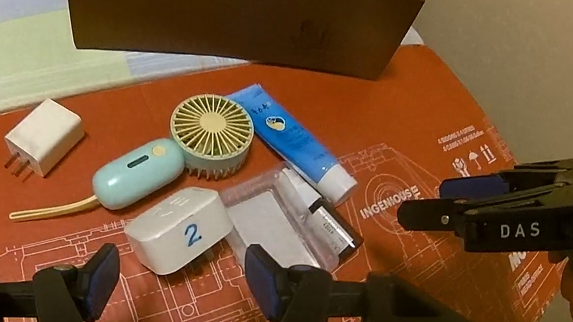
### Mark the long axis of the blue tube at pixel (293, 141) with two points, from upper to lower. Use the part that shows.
(238, 86) and (346, 198)

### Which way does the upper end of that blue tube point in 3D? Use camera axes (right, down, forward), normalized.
[-0.60, -0.65, 0.48]

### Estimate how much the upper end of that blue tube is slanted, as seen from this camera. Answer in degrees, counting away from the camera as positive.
31

